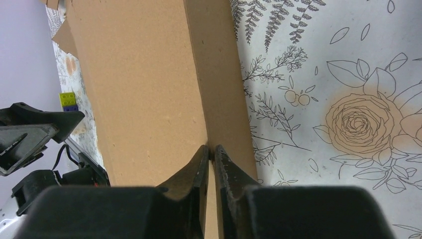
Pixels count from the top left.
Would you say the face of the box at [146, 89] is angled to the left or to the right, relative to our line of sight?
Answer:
to the left
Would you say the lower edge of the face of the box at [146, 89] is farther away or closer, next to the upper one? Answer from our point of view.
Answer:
farther away
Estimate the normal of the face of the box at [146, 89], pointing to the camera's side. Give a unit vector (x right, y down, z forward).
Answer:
[-0.68, 0.19, -0.71]
